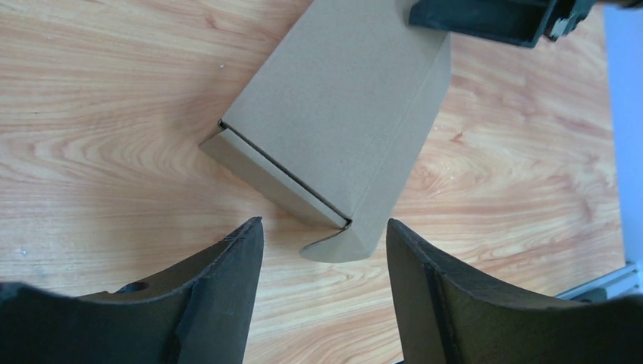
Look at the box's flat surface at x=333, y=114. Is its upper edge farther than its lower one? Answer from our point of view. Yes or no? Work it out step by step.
Normal (right, down, forward): [0.49, -0.08, -0.87]
Result: Yes.
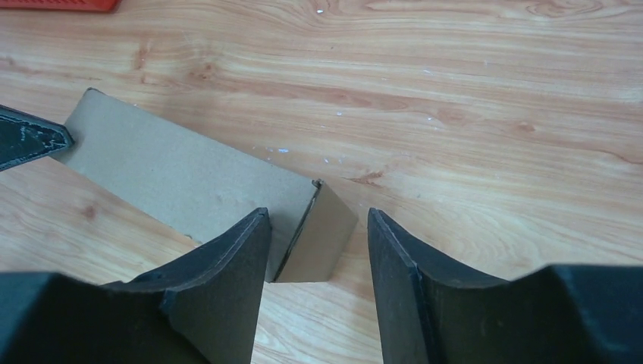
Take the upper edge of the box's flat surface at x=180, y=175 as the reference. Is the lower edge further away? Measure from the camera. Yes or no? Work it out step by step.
Normal (right, down, forward): [-0.24, -0.27, -0.93]
Result: No.
